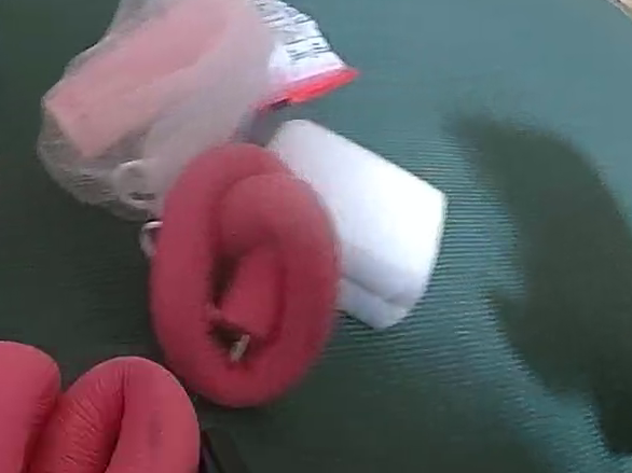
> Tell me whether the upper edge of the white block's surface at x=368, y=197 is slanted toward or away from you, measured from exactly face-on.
away
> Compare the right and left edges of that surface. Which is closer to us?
left
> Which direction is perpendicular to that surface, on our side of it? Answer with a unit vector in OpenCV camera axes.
[0.35, -0.61, -0.71]
